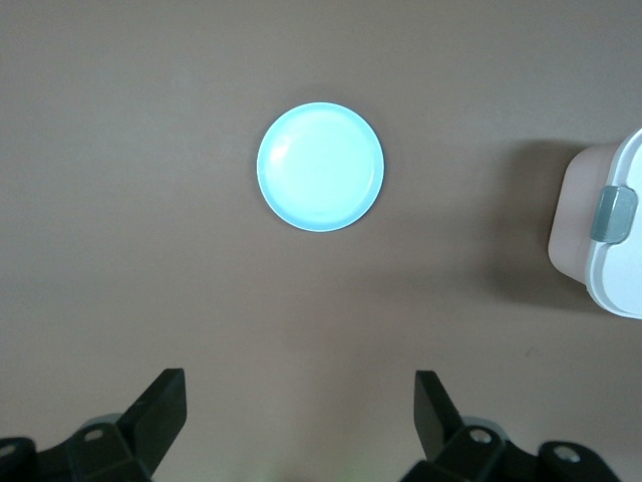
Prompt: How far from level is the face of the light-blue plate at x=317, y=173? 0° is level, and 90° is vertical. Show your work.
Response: Normal (right, down, forward): (-0.02, 0.17, -0.99)
Up: (-0.01, 0.16, -0.99)
Result: 0°

